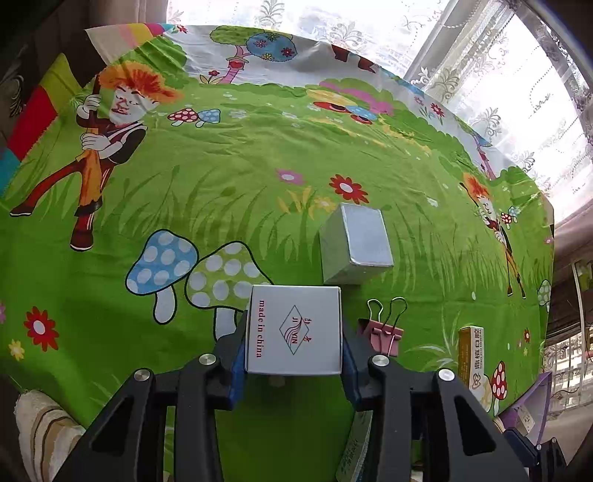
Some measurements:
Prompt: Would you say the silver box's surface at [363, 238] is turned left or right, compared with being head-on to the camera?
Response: Right

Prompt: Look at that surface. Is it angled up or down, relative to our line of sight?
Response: Up

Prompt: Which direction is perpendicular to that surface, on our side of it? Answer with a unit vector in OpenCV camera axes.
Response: (0.25, -0.45, -0.85)

